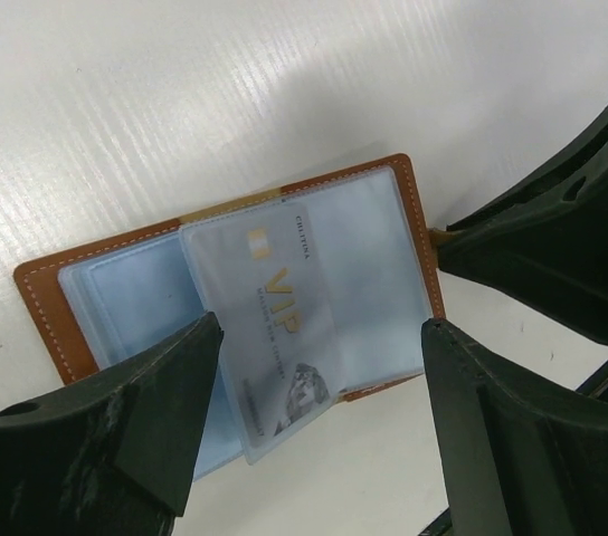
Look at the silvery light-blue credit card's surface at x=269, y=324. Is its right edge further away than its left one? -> yes
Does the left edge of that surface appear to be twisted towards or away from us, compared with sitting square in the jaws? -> towards
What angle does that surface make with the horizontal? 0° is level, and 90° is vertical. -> 17°
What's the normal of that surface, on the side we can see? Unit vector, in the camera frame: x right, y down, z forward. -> (0.61, 0.02, -0.79)
